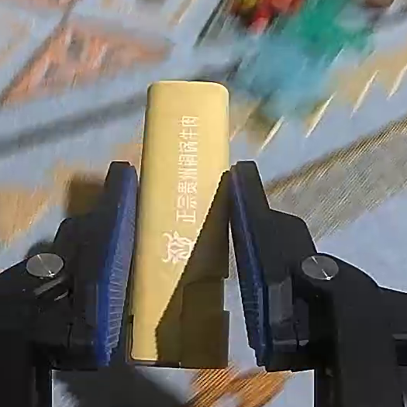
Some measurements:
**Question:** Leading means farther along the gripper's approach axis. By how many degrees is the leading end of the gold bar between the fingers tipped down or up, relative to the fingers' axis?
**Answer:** 38 degrees up

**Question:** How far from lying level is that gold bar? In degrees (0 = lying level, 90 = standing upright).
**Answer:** 6 degrees

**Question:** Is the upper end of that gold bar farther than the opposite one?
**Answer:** Yes

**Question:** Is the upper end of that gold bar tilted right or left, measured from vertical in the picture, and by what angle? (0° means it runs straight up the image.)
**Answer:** 2 degrees right

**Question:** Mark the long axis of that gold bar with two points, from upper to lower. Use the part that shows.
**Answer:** [188, 81] and [175, 367]

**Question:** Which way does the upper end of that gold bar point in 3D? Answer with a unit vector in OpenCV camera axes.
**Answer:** x=0.02, y=-0.95, z=0.32

